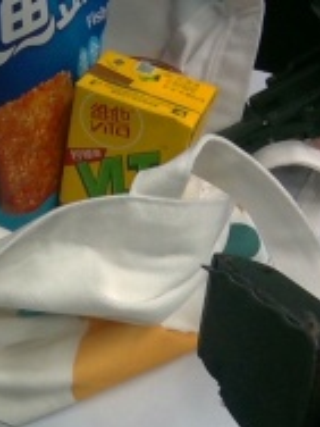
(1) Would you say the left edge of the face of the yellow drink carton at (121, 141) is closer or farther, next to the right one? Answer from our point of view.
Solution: Farther
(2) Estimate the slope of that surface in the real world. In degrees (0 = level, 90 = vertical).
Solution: 90 deg
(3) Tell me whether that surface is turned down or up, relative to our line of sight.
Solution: Down
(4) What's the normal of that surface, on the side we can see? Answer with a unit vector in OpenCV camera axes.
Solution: (-0.32, 0.60, -0.74)
